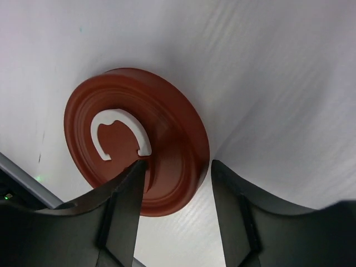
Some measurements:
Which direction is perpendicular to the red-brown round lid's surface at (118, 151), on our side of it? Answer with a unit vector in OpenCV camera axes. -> [-0.39, 0.39, -0.83]
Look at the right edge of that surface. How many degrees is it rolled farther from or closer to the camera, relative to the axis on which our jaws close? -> 23° closer to the camera
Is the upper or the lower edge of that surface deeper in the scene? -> the lower edge
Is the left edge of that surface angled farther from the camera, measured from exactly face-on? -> yes
